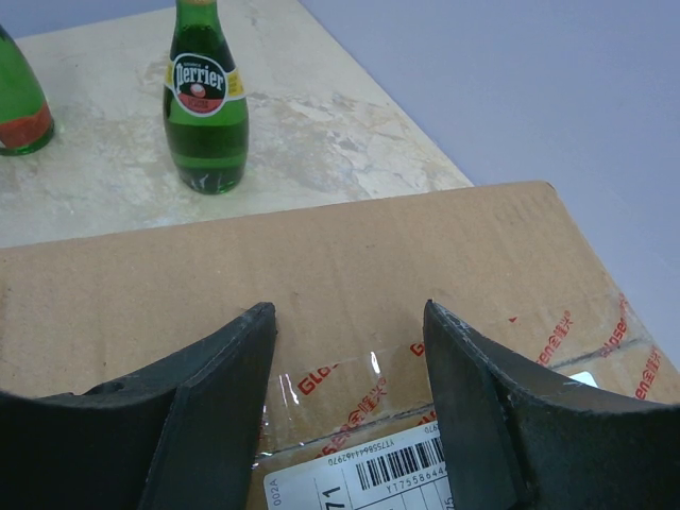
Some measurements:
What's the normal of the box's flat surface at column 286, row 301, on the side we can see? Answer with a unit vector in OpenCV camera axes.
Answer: x=0.18, y=-0.49, z=-0.85
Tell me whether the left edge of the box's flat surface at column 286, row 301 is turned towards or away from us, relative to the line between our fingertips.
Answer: towards
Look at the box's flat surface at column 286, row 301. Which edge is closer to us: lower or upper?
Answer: lower
